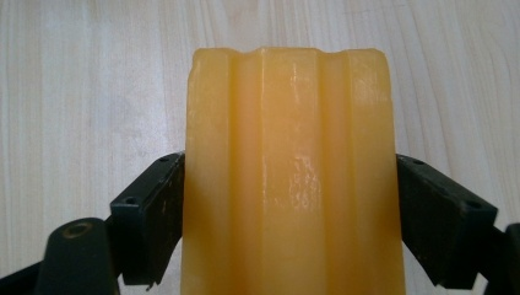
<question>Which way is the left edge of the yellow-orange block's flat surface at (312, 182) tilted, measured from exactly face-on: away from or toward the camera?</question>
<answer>toward the camera</answer>
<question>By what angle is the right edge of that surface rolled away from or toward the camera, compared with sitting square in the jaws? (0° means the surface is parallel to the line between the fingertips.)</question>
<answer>4° away from the camera</answer>
